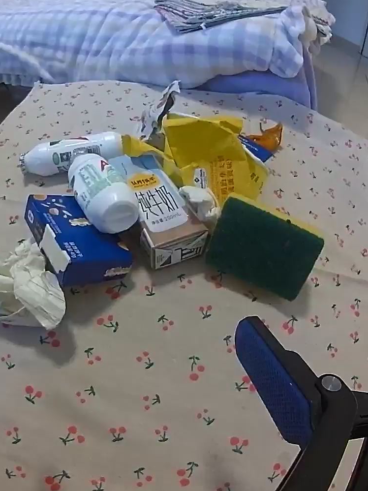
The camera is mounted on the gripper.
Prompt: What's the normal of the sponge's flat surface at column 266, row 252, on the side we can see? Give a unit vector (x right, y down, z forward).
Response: [-0.26, 0.36, -0.90]

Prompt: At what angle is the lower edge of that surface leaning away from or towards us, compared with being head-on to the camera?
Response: 22° away

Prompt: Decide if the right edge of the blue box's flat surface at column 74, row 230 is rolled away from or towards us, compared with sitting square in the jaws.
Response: Away

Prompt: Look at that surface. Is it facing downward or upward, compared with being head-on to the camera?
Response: Up

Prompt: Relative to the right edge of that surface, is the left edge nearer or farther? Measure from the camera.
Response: Nearer

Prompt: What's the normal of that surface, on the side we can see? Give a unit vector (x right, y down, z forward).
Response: [0.42, -0.79, -0.45]

